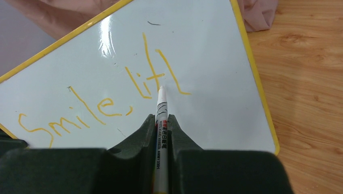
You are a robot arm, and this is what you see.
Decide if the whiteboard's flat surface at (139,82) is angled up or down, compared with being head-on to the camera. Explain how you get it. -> Normal (right, down, forward): (-0.03, 0.47, -0.88)
Result: Down.
